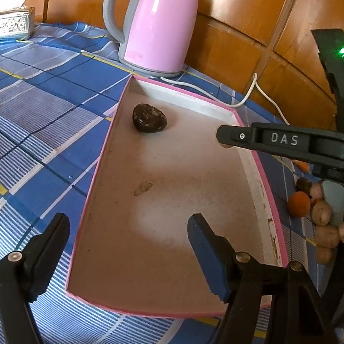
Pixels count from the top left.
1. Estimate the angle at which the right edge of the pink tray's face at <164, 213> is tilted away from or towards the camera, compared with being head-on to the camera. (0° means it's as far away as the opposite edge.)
away from the camera by 23 degrees
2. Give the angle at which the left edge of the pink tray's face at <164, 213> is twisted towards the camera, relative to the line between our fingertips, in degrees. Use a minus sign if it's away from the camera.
12
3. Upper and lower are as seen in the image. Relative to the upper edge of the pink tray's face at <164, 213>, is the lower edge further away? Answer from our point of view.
no
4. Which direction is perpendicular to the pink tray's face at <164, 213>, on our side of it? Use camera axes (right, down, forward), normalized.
(0.37, -0.62, -0.69)
